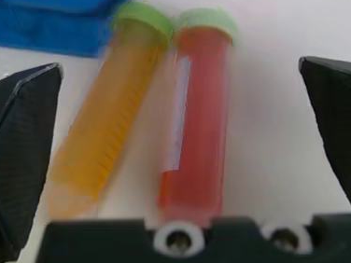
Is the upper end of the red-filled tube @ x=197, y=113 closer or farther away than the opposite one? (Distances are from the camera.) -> Farther away
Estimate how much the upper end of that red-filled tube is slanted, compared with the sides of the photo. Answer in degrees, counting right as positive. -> 4
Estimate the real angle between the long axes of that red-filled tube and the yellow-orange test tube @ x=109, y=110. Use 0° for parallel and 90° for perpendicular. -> 13 deg
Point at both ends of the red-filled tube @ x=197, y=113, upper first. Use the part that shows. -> x=203, y=9 and x=190, y=224
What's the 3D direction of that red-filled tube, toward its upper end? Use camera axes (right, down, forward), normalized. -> [0.09, -0.92, 0.38]
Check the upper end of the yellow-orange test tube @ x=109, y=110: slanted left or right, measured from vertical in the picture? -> Right
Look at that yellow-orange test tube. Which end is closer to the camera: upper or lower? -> The lower end
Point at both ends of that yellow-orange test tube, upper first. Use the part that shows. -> x=155, y=8 and x=59, y=221
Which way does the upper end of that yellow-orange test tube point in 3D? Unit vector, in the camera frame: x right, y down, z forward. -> [0.31, -0.89, 0.34]
